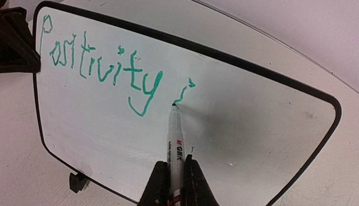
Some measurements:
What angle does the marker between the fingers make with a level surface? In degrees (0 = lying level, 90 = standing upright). 33 deg.
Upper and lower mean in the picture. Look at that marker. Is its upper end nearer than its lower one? No.
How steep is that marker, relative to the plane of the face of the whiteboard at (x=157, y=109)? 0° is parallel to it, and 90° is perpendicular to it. 75 deg.
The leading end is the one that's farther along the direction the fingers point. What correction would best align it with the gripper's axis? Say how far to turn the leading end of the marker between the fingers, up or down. Turn it 9 deg up.
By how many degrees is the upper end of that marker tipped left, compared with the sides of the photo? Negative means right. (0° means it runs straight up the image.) 1
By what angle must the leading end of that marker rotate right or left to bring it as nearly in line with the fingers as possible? Turn it 1 deg right.
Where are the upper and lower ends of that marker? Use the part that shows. (x=174, y=103) and (x=177, y=205)
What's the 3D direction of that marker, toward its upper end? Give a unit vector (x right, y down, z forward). [-0.03, -0.44, 0.90]
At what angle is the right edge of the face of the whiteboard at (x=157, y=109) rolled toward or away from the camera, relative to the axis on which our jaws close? 14 deg toward.
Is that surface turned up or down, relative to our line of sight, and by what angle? 28 deg down.
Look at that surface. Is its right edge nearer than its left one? Yes.
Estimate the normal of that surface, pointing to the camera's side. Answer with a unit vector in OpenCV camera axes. [-0.23, 0.43, -0.88]
